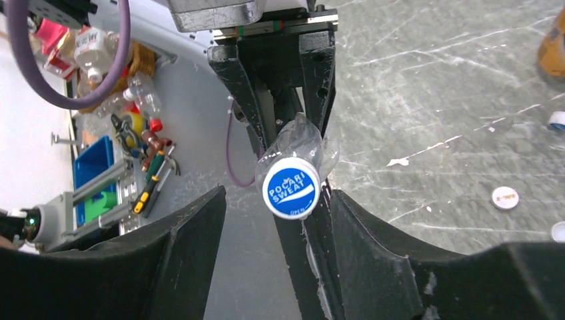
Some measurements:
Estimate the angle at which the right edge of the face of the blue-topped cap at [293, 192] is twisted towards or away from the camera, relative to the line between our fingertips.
Towards by 1 degree
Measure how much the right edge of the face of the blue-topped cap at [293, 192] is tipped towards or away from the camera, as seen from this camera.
Towards by 1 degree
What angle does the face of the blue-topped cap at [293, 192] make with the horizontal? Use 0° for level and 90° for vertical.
31 degrees
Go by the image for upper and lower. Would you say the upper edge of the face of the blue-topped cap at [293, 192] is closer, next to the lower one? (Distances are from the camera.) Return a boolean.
True
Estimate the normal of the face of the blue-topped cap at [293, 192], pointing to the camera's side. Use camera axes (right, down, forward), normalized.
x=-0.05, y=0.07, z=-1.00
